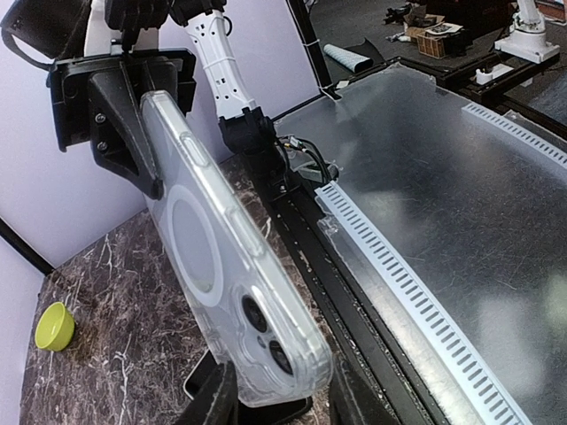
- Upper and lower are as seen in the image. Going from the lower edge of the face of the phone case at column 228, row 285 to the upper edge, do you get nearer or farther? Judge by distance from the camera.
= Nearer
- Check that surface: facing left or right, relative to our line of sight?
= Left
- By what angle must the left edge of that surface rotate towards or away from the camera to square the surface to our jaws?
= Turn it towards the camera by 48 deg
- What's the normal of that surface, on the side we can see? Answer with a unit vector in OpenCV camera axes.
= (-0.74, 0.21, -0.65)
